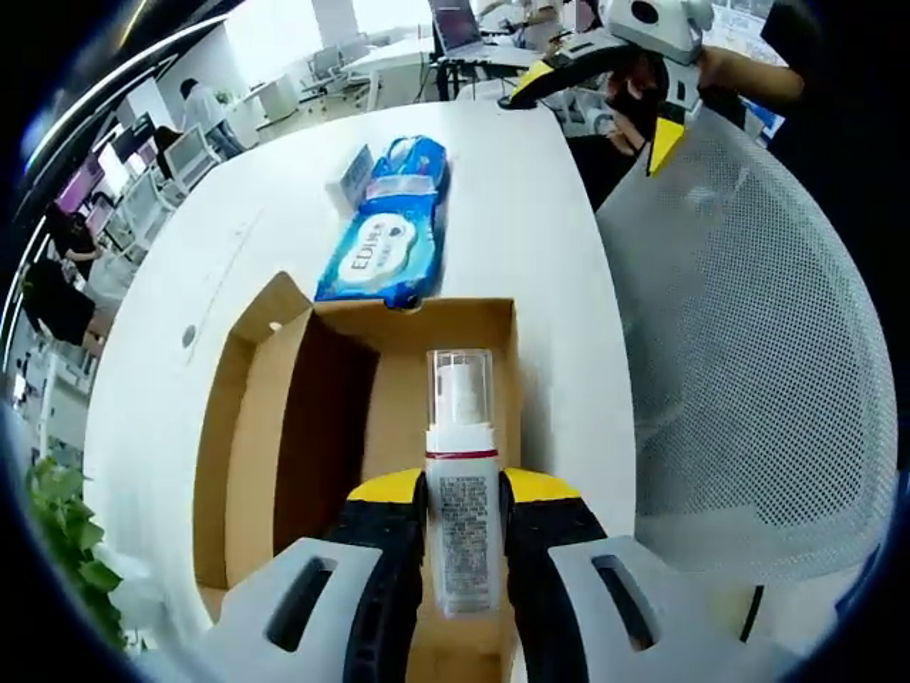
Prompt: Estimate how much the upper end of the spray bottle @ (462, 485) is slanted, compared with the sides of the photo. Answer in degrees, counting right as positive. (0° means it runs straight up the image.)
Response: -1

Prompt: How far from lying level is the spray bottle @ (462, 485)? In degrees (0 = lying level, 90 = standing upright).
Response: 9 degrees

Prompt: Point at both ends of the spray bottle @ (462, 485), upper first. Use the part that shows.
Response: (460, 350) and (465, 616)

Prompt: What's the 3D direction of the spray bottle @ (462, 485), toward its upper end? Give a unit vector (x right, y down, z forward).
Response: [-0.01, -0.95, 0.30]

